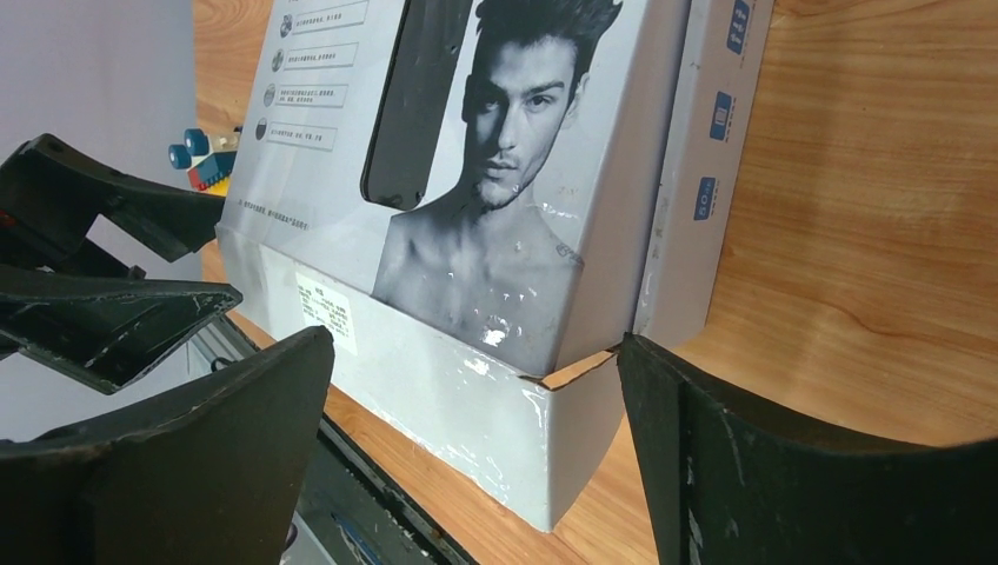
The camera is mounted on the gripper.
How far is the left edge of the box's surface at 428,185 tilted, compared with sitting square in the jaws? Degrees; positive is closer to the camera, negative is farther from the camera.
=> -39
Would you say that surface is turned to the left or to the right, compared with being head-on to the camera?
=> Left
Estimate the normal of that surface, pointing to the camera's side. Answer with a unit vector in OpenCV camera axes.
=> x=-0.63, y=-0.11, z=-0.77
